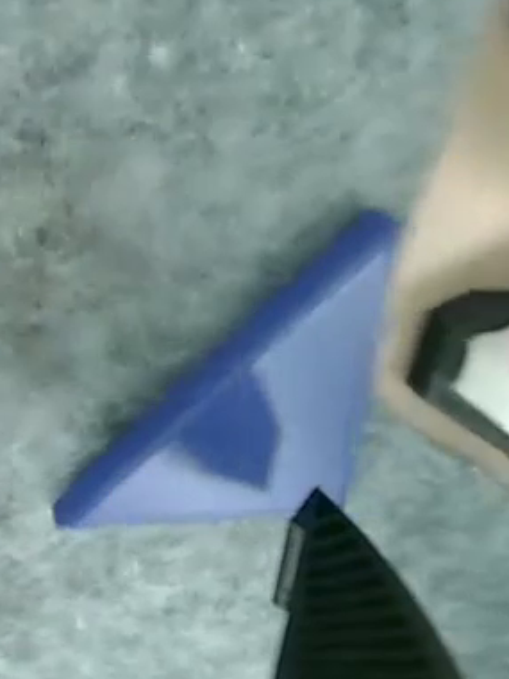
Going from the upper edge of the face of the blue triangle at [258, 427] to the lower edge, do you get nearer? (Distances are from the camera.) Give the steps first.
Normal (right, down, forward): (0.33, 0.40, -0.86)
Result: Nope.
